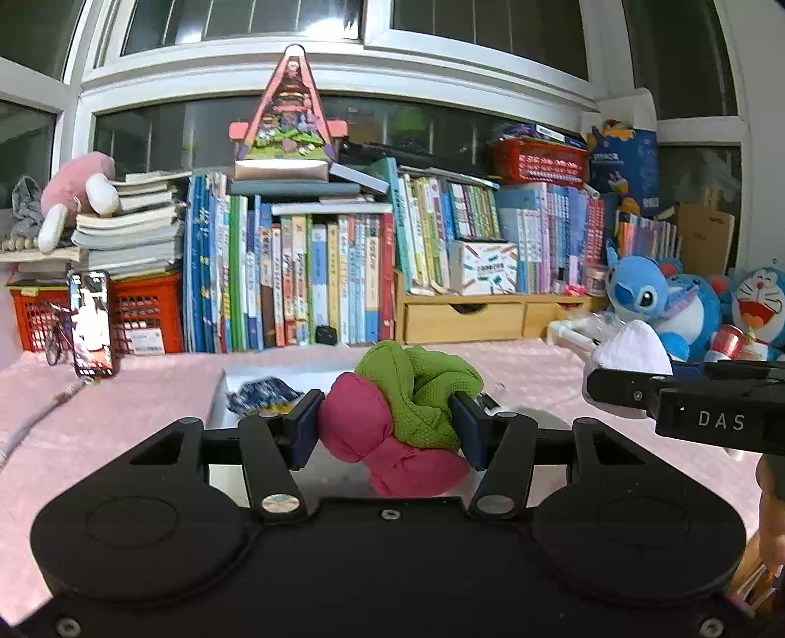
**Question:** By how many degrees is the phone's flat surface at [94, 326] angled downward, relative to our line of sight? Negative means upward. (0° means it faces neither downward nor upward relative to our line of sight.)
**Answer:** 4

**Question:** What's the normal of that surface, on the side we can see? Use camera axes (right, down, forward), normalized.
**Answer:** (0.34, 0.05, -0.94)

